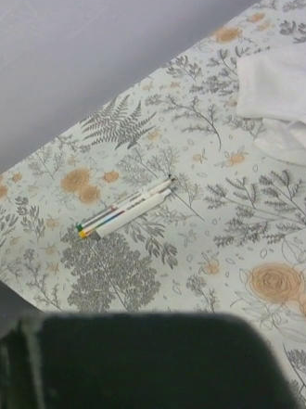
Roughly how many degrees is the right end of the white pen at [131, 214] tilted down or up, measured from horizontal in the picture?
31 degrees up
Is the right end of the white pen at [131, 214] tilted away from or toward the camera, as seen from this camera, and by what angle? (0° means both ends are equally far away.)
2 degrees away from the camera
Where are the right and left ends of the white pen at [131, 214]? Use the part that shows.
[170, 191] and [95, 236]
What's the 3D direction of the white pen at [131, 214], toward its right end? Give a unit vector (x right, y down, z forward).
[0.83, -0.55, 0.08]
